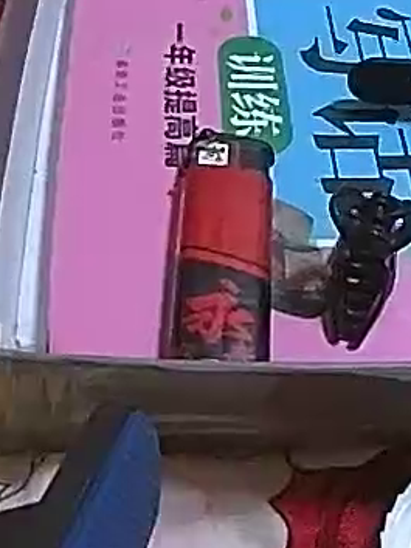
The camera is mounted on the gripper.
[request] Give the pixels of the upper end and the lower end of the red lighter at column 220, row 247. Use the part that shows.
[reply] column 225, row 132 and column 217, row 362
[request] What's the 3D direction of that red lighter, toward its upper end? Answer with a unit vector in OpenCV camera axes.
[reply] [0.04, -0.79, 0.61]
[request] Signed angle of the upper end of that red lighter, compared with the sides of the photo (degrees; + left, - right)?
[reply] -2
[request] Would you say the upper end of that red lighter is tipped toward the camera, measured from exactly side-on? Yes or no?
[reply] no
